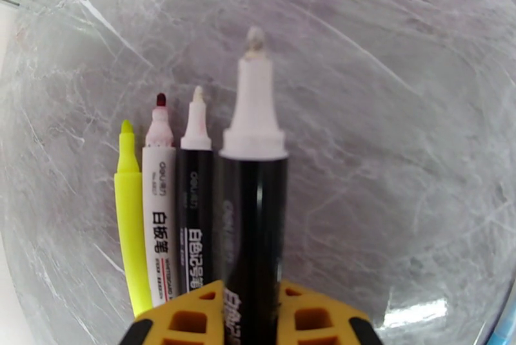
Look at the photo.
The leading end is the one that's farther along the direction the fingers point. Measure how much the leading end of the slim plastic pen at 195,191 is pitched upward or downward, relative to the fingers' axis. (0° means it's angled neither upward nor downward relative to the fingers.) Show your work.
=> Ends: upper 198,86; lower 198,293
Axis, lower to upper (right, down, forward): x=0.00, y=-1.00, z=0.03
Fingers: x=-0.03, y=-0.51, z=0.86
Result: up by 57 deg
